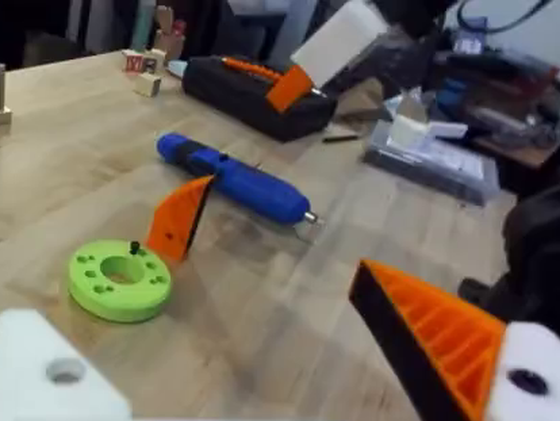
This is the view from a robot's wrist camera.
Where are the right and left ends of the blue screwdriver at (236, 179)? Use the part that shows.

(315, 222) and (159, 138)

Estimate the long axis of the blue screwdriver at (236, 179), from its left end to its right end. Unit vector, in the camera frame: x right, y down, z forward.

x=0.83, y=0.48, z=-0.28

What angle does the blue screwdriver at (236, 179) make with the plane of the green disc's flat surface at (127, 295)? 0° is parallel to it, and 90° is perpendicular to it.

1°

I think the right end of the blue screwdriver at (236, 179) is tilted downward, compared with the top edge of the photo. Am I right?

yes

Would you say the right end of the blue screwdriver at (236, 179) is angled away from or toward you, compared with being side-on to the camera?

toward

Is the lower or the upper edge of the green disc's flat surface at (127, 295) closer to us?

the lower edge

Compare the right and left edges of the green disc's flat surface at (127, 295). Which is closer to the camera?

the left edge

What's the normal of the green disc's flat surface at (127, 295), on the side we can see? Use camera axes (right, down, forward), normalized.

x=0.35, y=-0.82, z=-0.45

